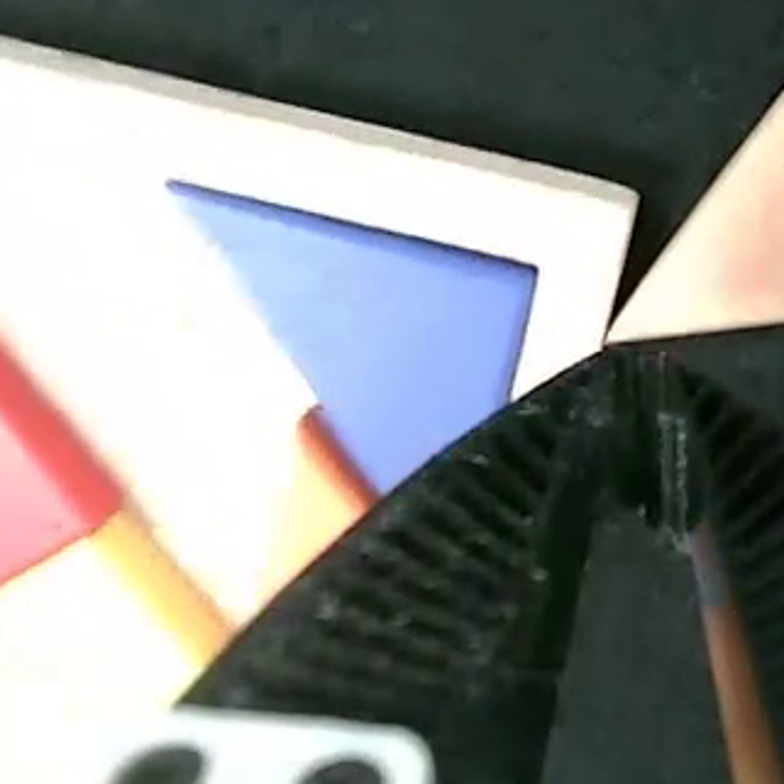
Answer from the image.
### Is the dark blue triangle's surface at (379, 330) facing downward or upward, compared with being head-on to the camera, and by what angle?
22° down.

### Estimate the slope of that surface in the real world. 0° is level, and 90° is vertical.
1°.

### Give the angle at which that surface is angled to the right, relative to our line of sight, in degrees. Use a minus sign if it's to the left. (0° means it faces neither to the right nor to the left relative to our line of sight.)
-19

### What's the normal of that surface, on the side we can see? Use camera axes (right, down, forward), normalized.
x=-0.29, y=0.41, z=-0.87

